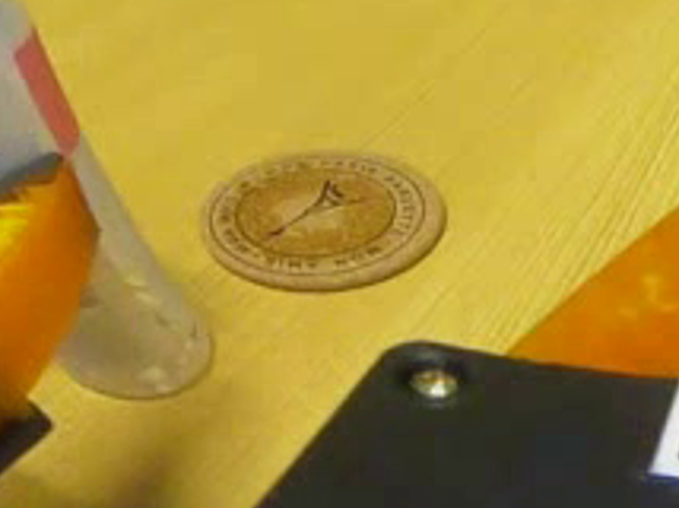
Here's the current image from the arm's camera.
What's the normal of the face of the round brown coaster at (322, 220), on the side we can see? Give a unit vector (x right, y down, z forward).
(-0.21, -0.76, -0.61)

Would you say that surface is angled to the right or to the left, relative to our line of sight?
left

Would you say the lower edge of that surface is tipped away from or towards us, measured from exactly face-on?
towards

